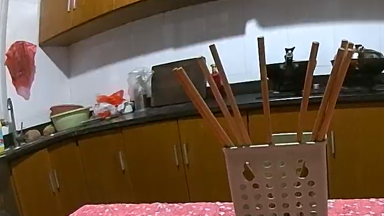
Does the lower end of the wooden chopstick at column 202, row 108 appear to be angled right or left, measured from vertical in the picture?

Right

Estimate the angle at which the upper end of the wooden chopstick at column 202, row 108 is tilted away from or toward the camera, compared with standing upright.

15° toward the camera

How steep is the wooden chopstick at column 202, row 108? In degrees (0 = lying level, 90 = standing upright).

59°

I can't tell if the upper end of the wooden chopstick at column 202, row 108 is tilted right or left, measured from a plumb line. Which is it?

Left

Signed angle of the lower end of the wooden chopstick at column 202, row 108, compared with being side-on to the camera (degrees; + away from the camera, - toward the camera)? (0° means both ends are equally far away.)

16

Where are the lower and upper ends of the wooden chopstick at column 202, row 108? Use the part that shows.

column 231, row 148 and column 176, row 67

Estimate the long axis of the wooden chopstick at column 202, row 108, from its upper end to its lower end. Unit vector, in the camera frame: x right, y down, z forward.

[0.57, 0.78, 0.25]

